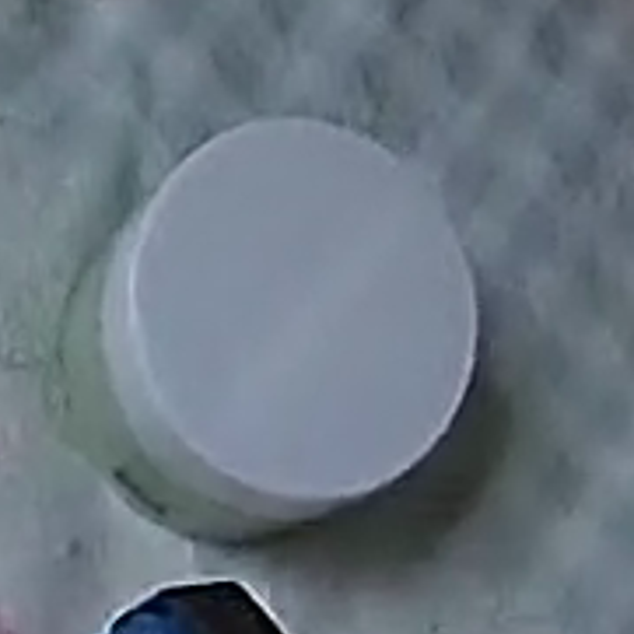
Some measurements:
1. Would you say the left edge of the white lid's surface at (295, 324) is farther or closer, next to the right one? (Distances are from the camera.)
Closer
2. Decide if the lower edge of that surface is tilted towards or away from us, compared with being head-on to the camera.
Towards
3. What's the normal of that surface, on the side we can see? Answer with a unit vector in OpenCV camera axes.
[0.38, -0.26, -0.89]
